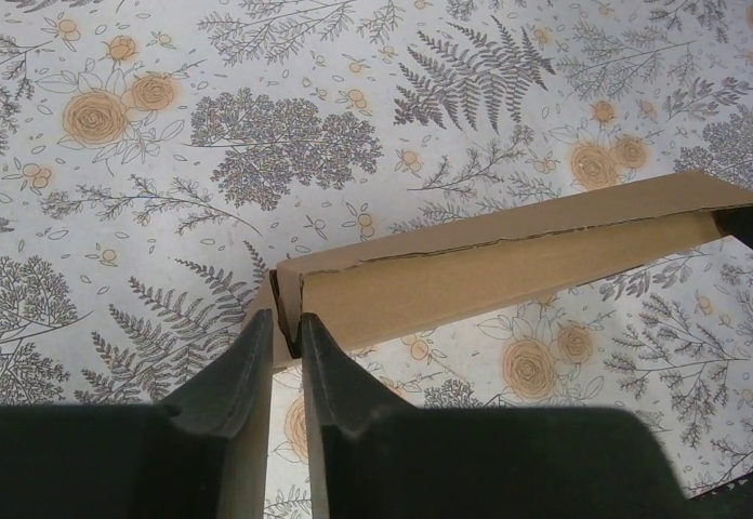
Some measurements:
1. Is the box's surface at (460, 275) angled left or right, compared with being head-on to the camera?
Right.
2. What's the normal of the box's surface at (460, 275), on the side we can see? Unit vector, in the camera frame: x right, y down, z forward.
x=0.39, y=-0.02, z=-0.92
